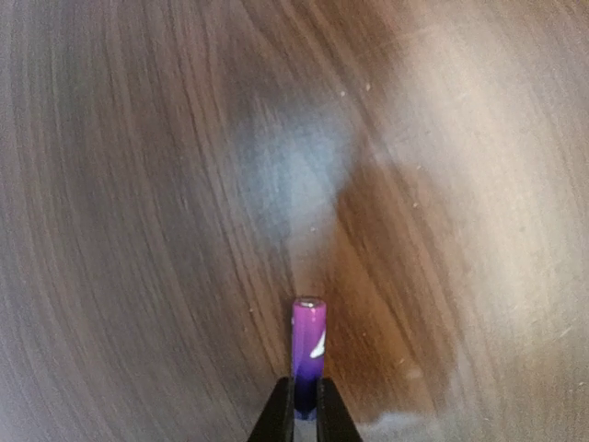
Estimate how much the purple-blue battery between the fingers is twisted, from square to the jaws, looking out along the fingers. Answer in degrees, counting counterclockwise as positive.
-2

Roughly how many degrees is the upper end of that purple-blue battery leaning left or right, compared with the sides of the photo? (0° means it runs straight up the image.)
right by 3 degrees

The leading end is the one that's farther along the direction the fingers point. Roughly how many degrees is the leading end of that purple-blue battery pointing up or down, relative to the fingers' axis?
up by 68 degrees

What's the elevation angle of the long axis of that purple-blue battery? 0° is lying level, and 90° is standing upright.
2 degrees

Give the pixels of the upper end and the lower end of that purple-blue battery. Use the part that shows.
[310, 298] and [304, 419]

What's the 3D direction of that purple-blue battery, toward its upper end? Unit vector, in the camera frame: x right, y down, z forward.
[0.04, -1.00, -0.02]

